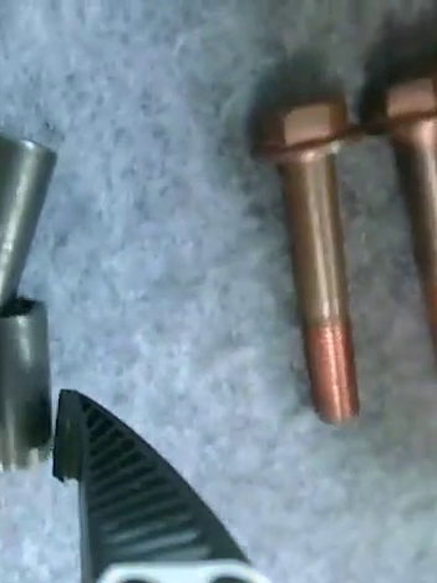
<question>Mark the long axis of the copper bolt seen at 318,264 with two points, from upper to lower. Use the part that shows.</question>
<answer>299,106 and 338,422</answer>
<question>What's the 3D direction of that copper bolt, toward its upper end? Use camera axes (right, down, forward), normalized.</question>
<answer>(-0.16, -0.92, -0.35)</answer>
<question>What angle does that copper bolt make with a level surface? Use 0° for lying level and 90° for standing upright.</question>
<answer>1°.</answer>
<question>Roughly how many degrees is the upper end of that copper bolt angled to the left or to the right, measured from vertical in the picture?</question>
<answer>Left by 7°.</answer>
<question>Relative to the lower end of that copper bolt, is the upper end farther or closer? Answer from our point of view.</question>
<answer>Closer.</answer>
